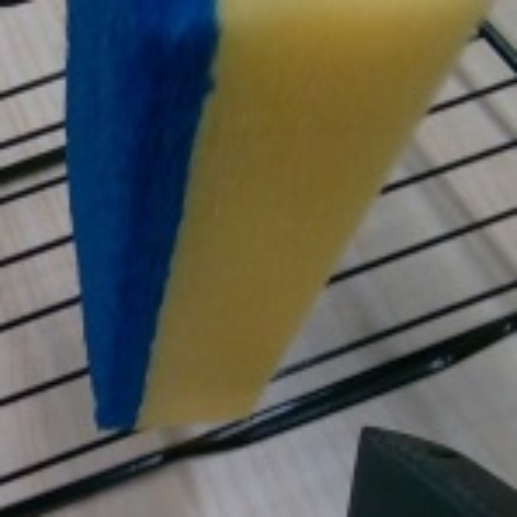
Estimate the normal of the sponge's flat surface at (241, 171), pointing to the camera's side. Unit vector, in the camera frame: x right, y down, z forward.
[0.26, 0.78, -0.57]
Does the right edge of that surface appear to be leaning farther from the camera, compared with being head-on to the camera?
yes
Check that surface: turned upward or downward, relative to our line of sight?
down
